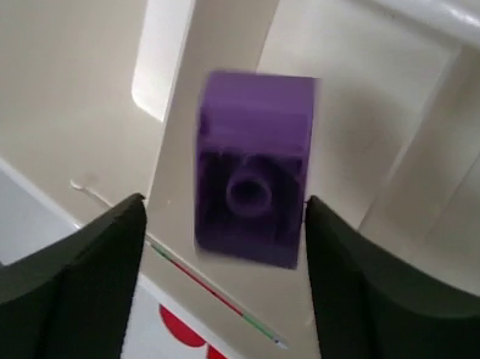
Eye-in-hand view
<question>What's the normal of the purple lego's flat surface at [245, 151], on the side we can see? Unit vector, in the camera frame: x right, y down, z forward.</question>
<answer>x=-0.26, y=0.39, z=-0.88</answer>
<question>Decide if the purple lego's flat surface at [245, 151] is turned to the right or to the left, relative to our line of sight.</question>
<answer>To the left</answer>
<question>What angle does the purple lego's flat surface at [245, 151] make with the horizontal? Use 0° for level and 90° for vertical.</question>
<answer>18 deg</answer>
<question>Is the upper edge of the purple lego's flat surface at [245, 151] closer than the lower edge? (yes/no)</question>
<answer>Yes</answer>
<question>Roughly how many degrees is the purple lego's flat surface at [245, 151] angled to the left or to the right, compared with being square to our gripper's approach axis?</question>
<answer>17 deg to the left</answer>
